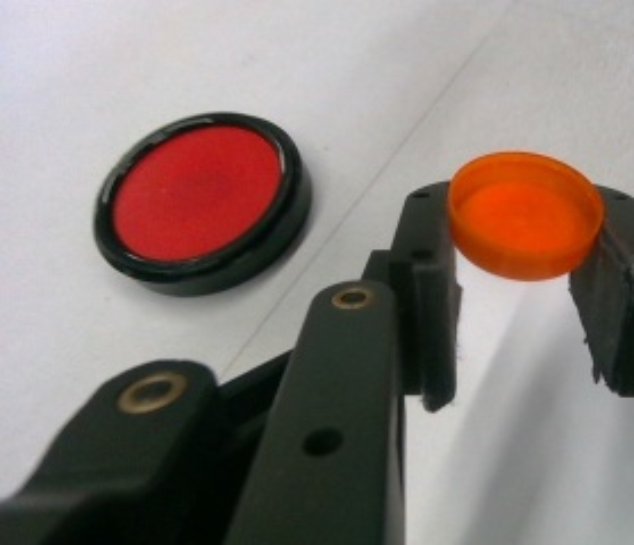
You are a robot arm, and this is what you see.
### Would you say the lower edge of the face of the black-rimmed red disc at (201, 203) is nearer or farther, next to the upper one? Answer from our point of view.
Nearer.

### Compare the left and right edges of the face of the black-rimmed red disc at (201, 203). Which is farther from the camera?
Left.

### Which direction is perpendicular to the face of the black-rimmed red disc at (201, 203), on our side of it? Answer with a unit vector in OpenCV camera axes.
x=-0.32, y=-0.48, z=-0.82

